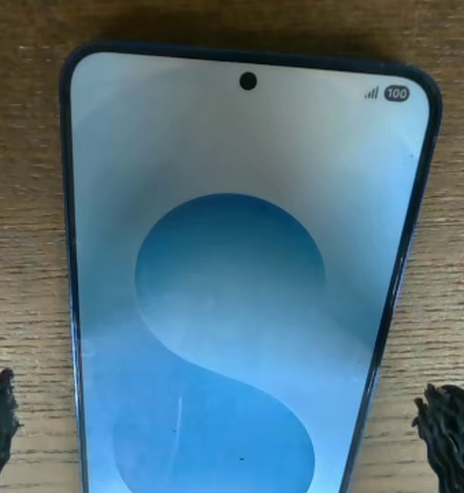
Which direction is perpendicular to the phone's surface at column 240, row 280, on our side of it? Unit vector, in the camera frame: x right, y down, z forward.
(-0.06, 0.36, -0.93)
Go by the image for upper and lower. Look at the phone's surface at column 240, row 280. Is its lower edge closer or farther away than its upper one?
farther away
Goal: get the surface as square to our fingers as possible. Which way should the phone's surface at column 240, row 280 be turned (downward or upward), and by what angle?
turn it 5 degrees downward
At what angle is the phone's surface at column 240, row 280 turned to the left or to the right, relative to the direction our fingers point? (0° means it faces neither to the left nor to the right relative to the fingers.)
4 degrees to the left
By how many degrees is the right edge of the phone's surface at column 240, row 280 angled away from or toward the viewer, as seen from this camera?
3 degrees toward the viewer
